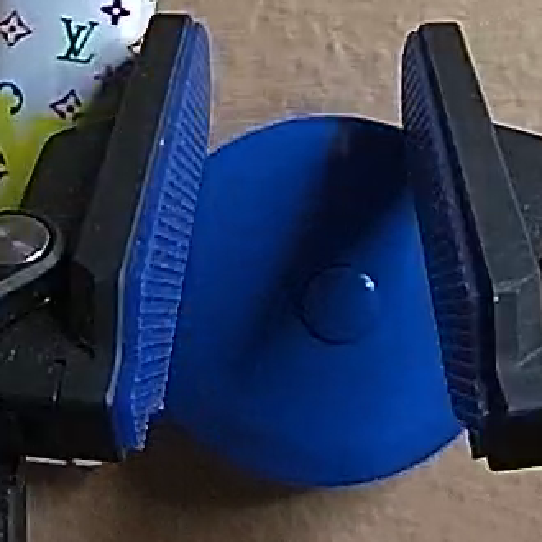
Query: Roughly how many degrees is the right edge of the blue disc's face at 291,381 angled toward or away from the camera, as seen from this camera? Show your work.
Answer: Normal (right, down, forward): x=0.06, y=0.12, z=-0.99
Result: Away by 5 deg.
